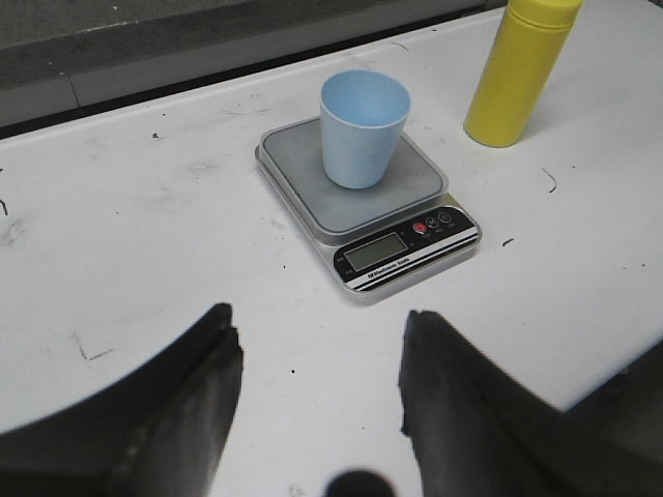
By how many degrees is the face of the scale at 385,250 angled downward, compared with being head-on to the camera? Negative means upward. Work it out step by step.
Normal (right, down, forward): [0.14, -0.52, -0.84]
Result: -32
